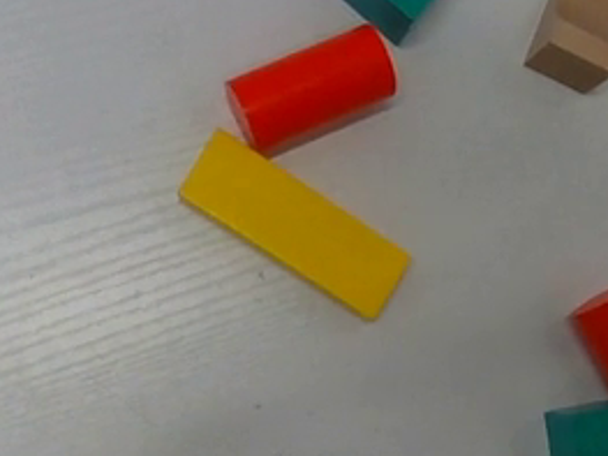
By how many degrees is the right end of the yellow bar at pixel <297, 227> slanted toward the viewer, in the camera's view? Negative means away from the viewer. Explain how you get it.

Ends: right <394, 290>; left <197, 161>
Axis, left to right (right, down, forward): x=0.84, y=0.54, z=0.01
Result: 0

